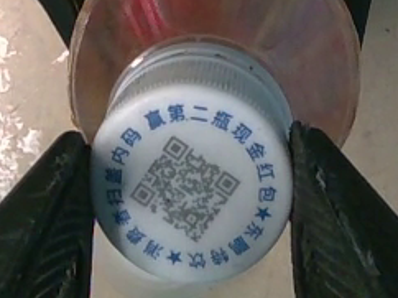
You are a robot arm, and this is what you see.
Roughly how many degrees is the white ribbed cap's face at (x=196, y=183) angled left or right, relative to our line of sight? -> 4 deg left
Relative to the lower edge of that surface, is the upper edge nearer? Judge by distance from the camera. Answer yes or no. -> Yes
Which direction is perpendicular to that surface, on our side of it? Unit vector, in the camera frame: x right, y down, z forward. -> (-0.06, 0.47, -0.88)
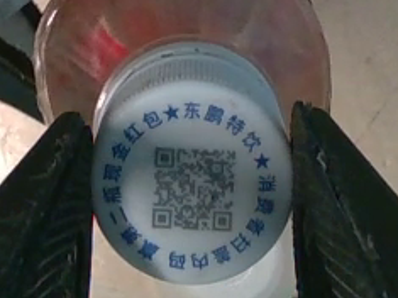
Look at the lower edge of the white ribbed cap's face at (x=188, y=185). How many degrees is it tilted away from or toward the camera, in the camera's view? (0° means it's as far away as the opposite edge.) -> 26 deg away
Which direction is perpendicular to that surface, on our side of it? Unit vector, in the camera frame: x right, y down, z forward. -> (0.02, 0.40, -0.92)
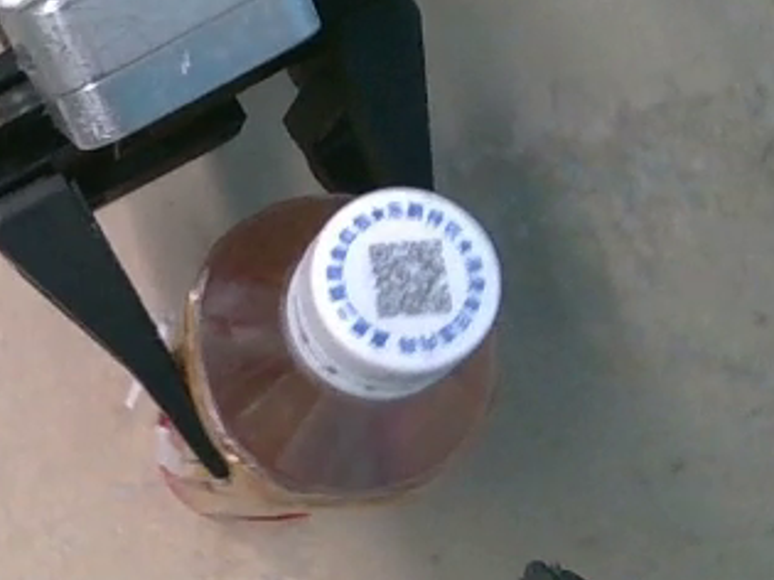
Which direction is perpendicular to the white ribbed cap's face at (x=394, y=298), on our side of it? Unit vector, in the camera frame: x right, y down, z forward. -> (0.26, -0.19, -0.95)
